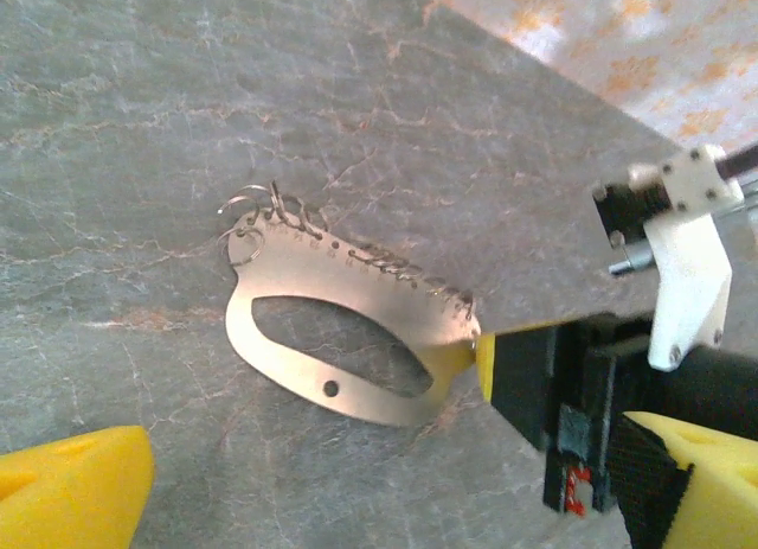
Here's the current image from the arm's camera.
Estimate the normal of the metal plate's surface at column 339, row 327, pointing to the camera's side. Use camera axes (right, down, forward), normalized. [0.52, -0.29, -0.80]
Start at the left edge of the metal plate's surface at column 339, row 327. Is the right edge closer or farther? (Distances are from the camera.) farther
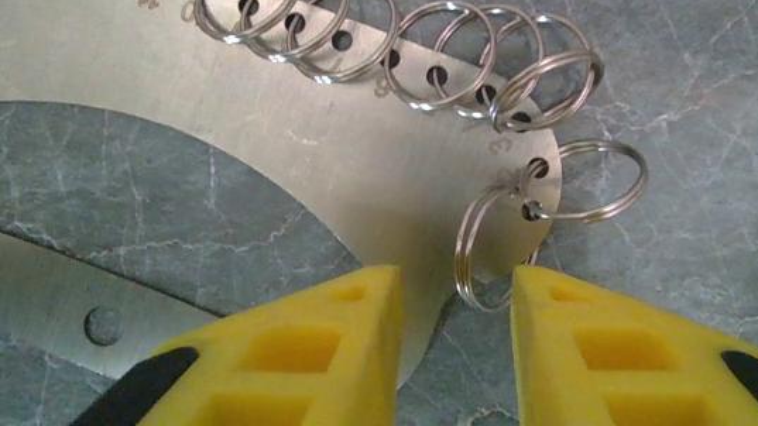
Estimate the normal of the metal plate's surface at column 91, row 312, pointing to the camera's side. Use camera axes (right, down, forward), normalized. [-0.16, 0.20, -0.97]
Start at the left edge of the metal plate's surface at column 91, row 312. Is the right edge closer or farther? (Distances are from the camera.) closer
